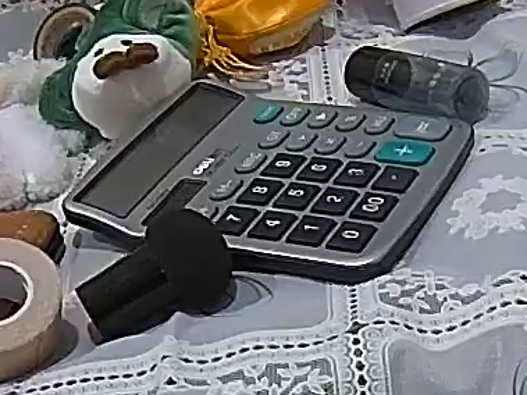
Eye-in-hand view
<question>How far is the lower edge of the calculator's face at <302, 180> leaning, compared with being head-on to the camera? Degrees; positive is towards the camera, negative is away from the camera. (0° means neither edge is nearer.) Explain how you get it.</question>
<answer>Normal (right, down, forward): [-0.16, -0.83, -0.53]
Result: 58</answer>
